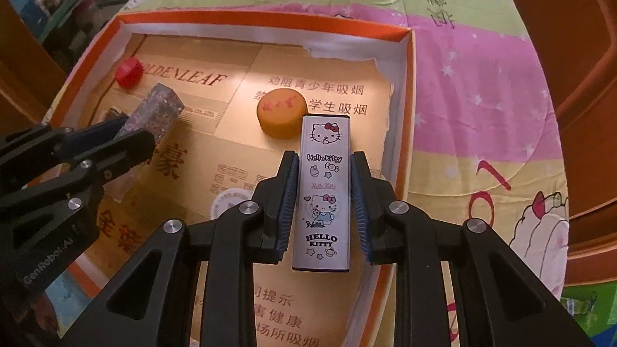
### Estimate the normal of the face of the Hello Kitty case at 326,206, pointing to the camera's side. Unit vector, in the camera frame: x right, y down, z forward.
x=-0.07, y=-0.30, z=-0.95

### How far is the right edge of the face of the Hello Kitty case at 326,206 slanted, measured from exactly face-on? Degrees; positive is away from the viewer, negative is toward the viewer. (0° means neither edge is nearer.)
0

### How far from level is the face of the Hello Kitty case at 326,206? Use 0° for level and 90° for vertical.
2 degrees

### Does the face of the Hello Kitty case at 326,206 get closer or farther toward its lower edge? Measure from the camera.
closer

